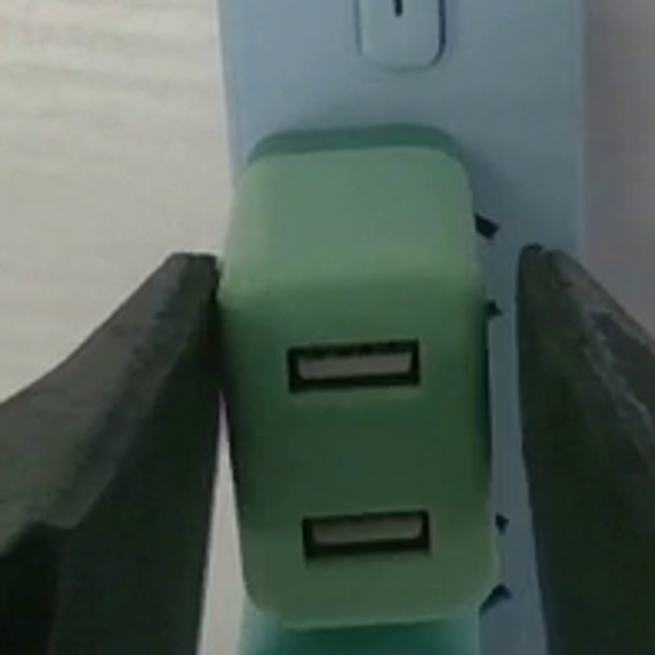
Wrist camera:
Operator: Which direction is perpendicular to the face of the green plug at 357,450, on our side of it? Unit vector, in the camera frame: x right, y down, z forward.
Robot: x=-0.02, y=0.37, z=-0.93
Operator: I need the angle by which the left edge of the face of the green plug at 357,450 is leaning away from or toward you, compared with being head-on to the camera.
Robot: 0°
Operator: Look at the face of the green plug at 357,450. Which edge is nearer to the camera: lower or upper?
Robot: upper
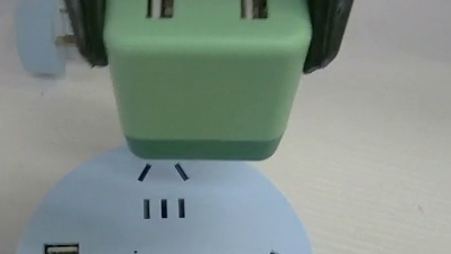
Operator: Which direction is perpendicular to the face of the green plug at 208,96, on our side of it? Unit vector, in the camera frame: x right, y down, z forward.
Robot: x=0.01, y=0.78, z=-0.63
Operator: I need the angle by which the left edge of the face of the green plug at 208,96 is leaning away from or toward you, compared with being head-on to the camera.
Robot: 0°
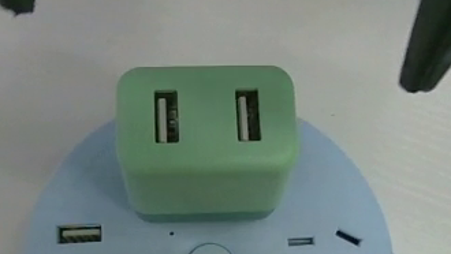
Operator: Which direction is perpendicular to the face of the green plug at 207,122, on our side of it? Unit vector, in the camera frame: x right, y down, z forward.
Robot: x=0.03, y=-0.33, z=-0.94
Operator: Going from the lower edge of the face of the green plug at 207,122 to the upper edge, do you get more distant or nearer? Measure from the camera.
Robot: more distant
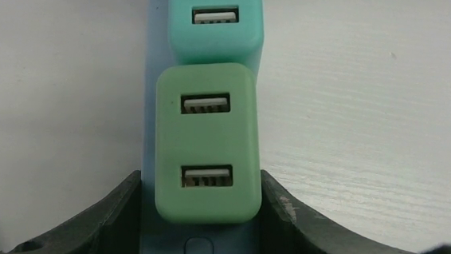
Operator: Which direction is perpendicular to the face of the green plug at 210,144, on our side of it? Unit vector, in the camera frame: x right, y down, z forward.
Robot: x=-0.01, y=-0.22, z=-0.98
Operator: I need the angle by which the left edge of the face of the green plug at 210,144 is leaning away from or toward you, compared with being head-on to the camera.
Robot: away by 3°
